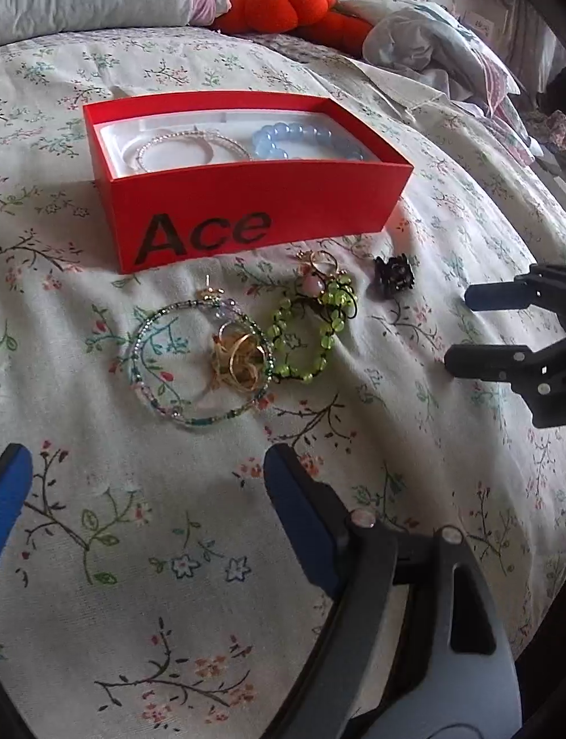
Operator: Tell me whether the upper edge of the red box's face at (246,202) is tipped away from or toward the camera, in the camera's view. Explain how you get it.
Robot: Normal (right, down, forward): x=0.40, y=0.87, z=-0.30
Result: toward the camera
